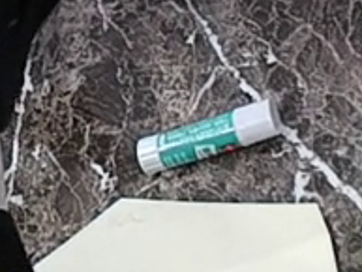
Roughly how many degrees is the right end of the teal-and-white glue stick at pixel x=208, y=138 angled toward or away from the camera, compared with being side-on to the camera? toward by 18 deg
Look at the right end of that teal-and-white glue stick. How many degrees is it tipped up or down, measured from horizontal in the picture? up by 17 deg
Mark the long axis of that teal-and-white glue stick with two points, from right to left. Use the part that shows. x=278, y=115 and x=138, y=158
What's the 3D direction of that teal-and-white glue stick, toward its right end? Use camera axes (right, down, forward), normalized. [0.90, -0.26, -0.34]
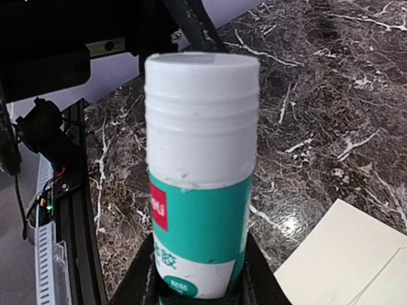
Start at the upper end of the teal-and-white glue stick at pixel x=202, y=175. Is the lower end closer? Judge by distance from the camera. no
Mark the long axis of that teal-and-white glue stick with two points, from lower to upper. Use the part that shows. x=198, y=298 and x=205, y=52
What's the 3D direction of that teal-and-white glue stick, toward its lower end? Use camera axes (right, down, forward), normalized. [-0.03, 0.92, 0.40]
